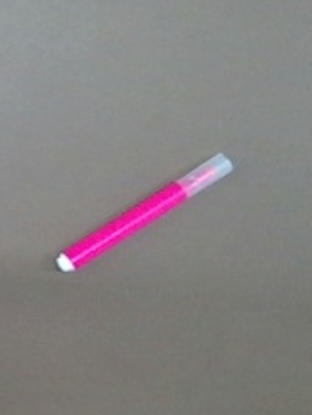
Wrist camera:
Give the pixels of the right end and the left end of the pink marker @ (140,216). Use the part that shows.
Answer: (230,160) and (59,267)
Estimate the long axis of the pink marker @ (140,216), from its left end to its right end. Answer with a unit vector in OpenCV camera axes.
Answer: [0.81, -0.53, 0.27]
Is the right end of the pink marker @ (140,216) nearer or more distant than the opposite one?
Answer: More distant.
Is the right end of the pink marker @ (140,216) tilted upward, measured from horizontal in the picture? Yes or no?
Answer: Yes.
